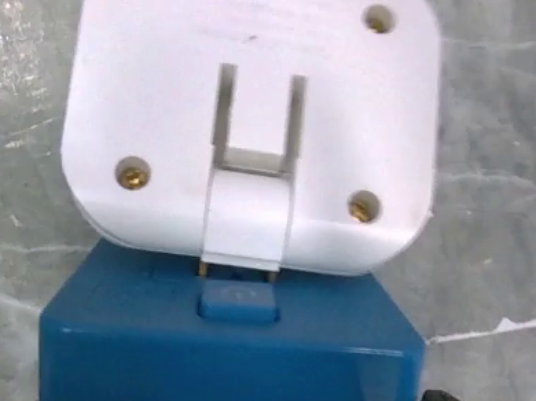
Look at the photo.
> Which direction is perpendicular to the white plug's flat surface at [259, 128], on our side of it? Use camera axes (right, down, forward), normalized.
(0.11, -0.28, -0.95)
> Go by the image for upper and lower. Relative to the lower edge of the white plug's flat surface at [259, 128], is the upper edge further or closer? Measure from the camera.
further
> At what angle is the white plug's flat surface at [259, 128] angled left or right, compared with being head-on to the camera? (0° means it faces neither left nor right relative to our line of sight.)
right by 6°
